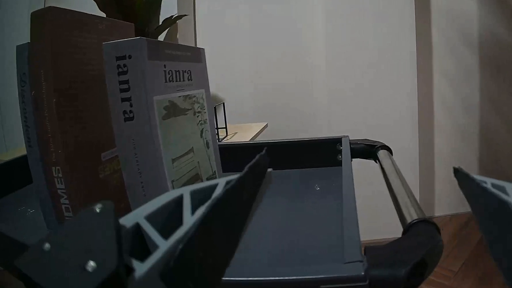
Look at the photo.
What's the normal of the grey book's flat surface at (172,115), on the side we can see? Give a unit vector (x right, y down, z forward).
[0.96, -0.07, -0.26]

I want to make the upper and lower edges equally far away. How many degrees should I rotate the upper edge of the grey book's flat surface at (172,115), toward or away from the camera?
Turn it toward the camera by 8°.

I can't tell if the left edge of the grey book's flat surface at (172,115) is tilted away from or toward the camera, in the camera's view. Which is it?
Toward.

